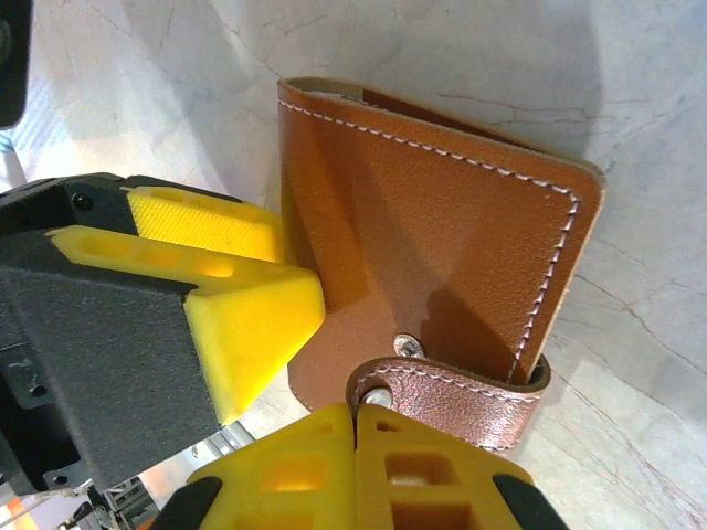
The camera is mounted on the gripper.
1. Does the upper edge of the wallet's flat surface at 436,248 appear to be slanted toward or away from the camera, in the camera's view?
toward
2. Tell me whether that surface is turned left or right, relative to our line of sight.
left
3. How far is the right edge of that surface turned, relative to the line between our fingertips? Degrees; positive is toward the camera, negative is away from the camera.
39
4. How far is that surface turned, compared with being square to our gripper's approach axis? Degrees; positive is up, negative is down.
-2
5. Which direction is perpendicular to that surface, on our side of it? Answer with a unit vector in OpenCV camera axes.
x=-0.62, y=0.37, z=-0.69
